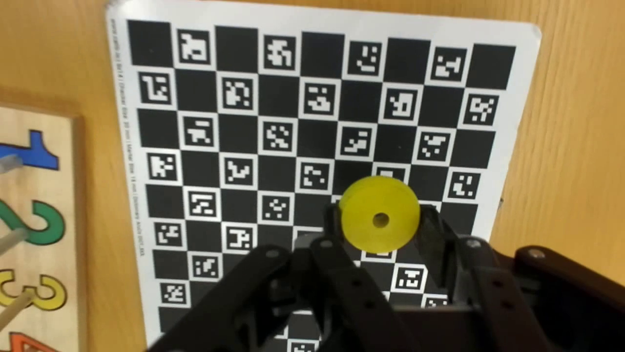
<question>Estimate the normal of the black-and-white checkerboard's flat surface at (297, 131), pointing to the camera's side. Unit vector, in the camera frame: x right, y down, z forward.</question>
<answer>x=-0.01, y=0.34, z=-0.94</answer>
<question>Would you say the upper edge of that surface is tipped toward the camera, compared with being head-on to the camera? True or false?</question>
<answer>True</answer>
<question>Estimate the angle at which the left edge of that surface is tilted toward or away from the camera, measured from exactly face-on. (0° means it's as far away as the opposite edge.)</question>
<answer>3° away</answer>
